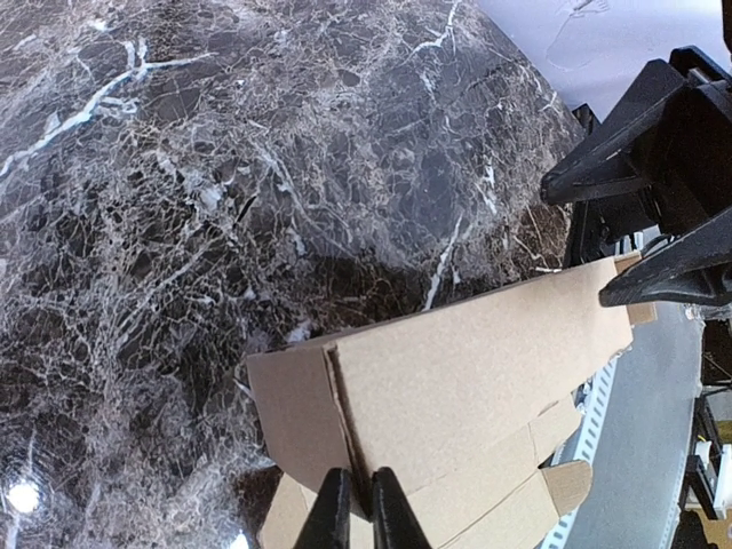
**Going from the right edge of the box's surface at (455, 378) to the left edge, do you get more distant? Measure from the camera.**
No.

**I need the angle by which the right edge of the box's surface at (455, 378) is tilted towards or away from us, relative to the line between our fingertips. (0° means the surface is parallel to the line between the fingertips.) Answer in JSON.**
{"direction": "away", "degrees": 28}

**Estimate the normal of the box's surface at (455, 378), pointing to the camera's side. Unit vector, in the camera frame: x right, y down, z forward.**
(0.48, -0.24, -0.85)

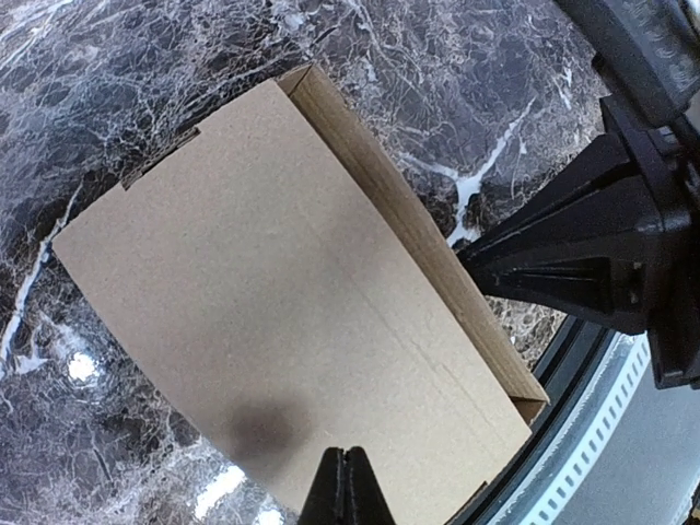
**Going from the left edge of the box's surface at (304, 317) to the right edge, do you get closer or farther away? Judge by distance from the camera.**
Farther away.

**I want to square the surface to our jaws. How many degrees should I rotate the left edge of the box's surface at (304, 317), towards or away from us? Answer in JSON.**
{"turn": "away", "degrees": 17}

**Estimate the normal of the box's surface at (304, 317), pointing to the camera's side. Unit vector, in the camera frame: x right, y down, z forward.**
(0.31, -0.05, -0.95)

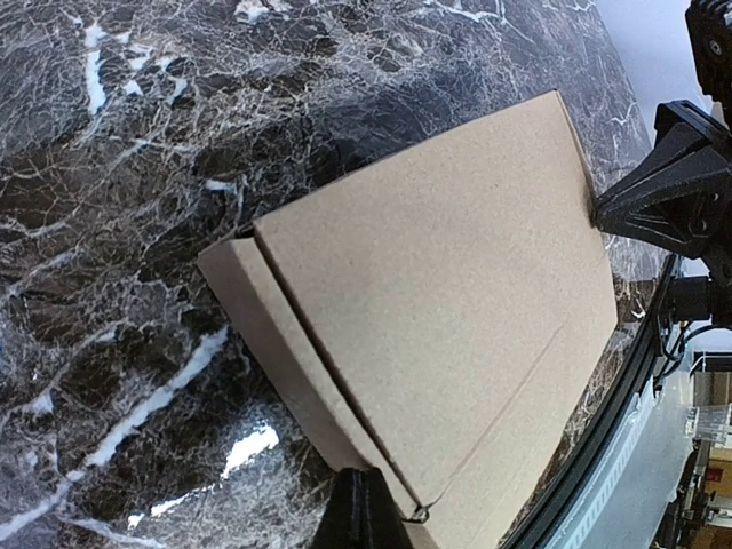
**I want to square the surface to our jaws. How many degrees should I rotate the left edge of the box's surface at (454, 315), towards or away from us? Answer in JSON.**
{"turn": "away", "degrees": 35}

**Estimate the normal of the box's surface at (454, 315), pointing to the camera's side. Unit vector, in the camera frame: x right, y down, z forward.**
(0.58, -0.09, -0.81)

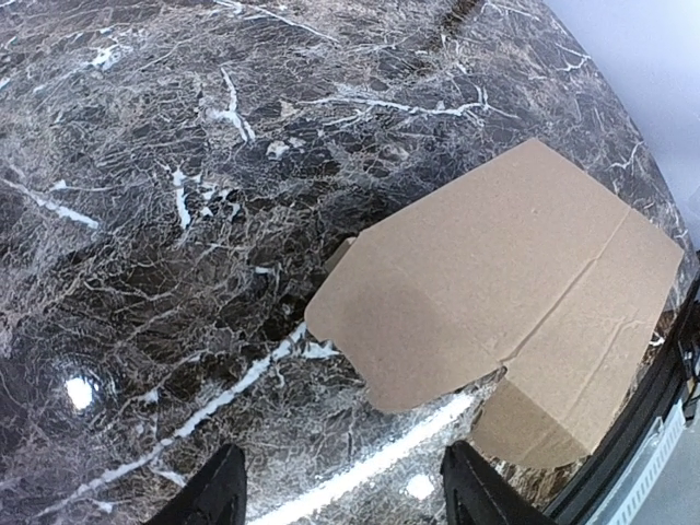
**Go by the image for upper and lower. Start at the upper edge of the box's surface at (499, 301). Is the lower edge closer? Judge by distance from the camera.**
Yes.

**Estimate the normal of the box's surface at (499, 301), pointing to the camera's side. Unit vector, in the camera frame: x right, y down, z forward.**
(0.00, -0.63, -0.78)

